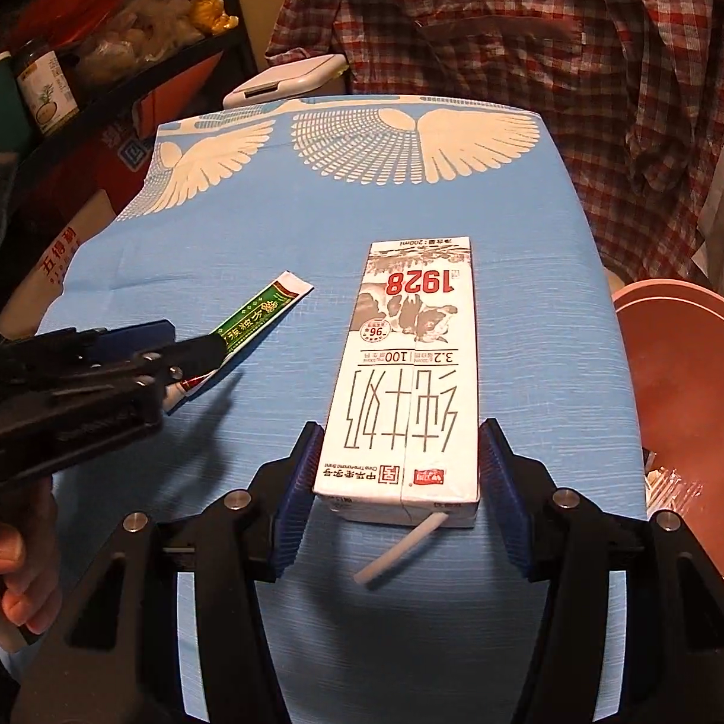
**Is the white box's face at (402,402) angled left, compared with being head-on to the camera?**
yes

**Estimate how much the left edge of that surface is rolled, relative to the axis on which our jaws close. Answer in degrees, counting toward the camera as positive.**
-9

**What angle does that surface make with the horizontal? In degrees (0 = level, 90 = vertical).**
5°

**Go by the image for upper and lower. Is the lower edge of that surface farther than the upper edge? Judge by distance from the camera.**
no

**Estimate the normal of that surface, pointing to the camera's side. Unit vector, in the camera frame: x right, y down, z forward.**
x=-0.23, y=-0.60, z=-0.77

